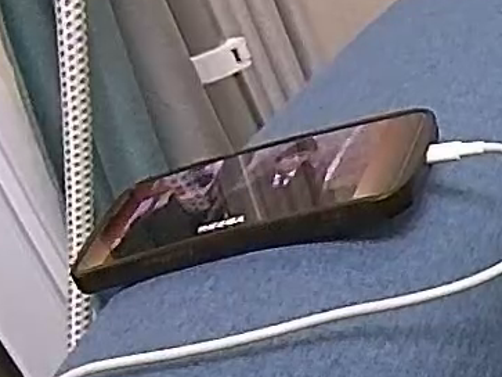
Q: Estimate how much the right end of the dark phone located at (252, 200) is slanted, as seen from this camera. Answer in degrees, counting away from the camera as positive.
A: -24
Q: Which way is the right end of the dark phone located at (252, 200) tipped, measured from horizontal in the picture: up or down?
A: up
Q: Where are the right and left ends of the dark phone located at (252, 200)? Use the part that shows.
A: (441, 154) and (67, 257)
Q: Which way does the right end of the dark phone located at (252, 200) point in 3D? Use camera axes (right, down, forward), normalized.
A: (0.89, -0.21, -0.40)
